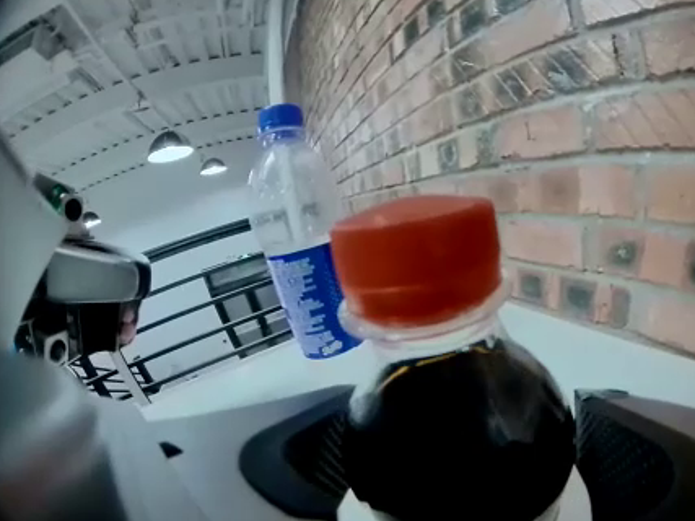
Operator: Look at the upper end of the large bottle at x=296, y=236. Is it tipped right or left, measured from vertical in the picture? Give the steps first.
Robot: Ends: upper x=285, y=104; lower x=327, y=358
Result: Left
